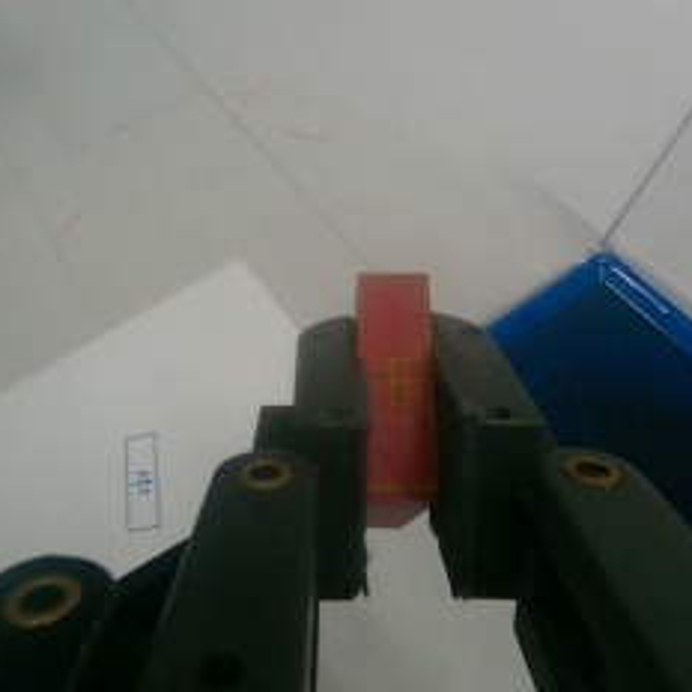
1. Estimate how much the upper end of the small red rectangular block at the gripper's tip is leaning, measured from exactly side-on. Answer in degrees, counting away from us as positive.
22
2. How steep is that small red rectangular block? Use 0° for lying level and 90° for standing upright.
5°.
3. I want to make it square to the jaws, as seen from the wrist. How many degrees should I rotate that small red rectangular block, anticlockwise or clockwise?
0°.
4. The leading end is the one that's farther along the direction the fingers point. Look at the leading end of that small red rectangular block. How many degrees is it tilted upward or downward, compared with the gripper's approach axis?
Up by 46°.
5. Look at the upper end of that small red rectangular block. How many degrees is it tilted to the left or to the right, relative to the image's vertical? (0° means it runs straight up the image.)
Left by 3°.
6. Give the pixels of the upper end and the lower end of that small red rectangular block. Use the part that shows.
(392, 271) and (405, 526)
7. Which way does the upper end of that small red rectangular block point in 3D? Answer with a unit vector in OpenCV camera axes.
(-0.01, -0.90, 0.44)
